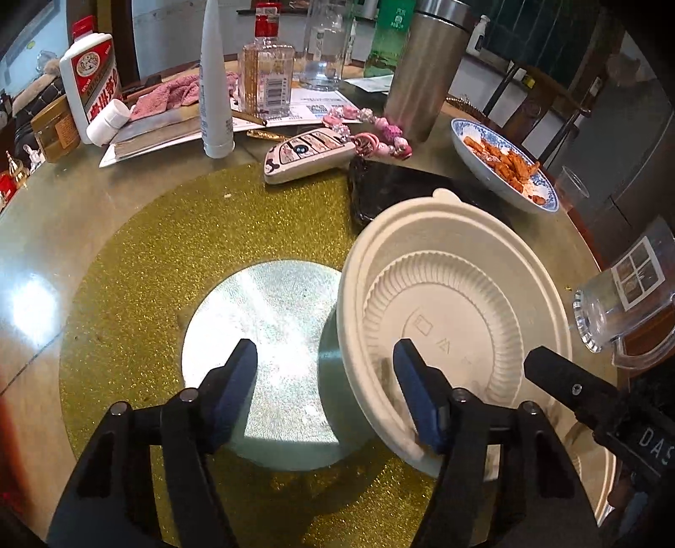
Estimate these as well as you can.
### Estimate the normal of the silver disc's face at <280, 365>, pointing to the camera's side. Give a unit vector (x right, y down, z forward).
[0.17, -0.47, -0.87]

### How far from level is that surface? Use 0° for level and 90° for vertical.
2 degrees

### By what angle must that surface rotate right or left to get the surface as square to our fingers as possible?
turn it left by 9 degrees

